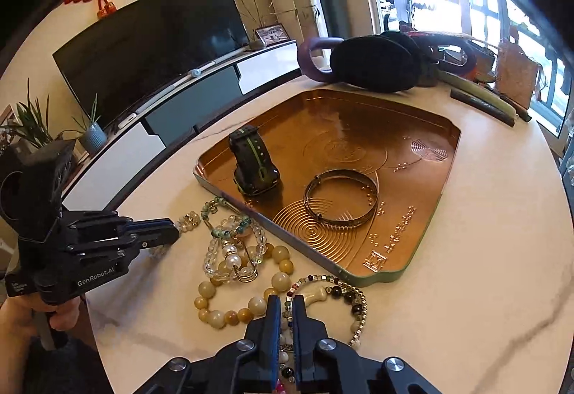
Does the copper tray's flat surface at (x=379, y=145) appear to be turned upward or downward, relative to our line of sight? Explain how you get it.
Normal (right, down, forward): x=-0.23, y=-0.68, z=-0.70
Result: Upward.
